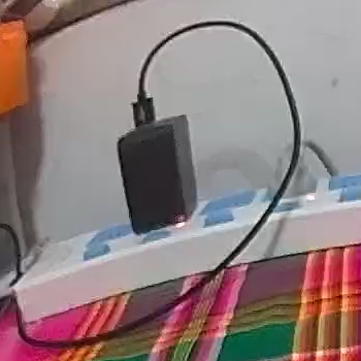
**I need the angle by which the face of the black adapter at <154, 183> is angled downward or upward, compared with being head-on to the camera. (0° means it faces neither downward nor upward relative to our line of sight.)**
Downward by 15°

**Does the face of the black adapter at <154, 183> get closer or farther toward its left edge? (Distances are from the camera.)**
Farther

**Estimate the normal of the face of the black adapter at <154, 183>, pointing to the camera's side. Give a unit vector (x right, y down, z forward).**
[-0.15, 0.25, -0.96]

